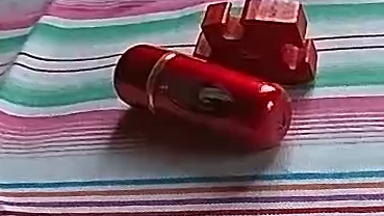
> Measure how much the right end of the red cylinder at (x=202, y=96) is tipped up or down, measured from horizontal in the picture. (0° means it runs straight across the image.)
19 deg down.
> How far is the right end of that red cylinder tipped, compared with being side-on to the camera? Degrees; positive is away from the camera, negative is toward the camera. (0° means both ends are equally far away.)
-31
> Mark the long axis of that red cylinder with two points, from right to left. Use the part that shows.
(x=289, y=127) and (x=114, y=66)
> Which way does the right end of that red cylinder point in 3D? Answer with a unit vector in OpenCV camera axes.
[0.81, 0.29, -0.51]
